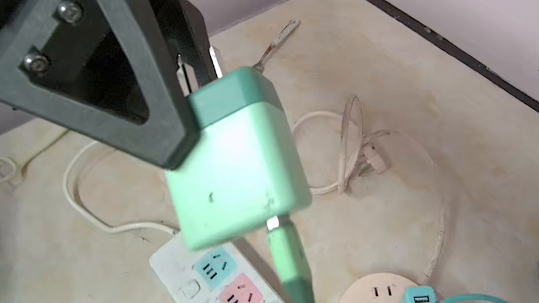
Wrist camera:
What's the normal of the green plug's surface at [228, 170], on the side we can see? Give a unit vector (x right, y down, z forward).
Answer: x=-0.35, y=-0.07, z=-0.93
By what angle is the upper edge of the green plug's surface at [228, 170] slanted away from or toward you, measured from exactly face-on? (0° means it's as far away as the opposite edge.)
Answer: 2 degrees away from me
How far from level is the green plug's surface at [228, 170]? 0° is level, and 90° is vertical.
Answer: 36 degrees
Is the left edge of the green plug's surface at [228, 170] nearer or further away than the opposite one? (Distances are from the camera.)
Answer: further away
